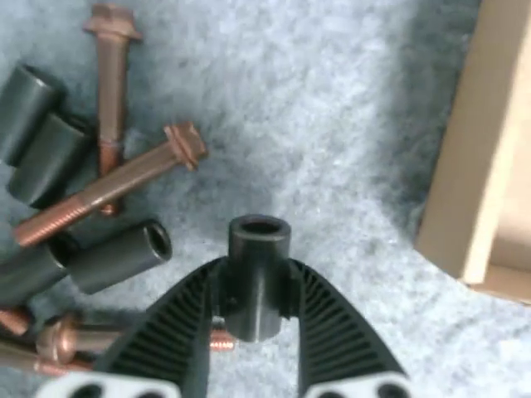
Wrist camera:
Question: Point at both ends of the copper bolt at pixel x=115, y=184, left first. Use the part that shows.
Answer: x=17, y=241 and x=200, y=136

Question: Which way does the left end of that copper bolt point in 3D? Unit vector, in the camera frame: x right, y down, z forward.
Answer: [-0.87, 0.49, 0.05]

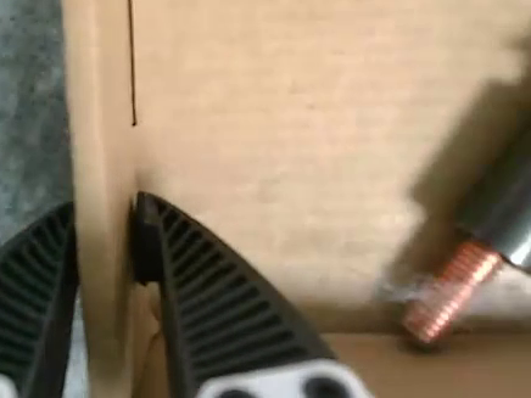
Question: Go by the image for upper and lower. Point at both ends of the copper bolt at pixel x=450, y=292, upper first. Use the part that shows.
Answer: x=487, y=245 and x=413, y=339

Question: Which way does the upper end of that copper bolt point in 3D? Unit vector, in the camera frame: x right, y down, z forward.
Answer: [0.58, -0.80, -0.16]

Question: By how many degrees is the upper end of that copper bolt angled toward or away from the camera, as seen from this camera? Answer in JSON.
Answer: {"direction": "toward", "degrees": 6}

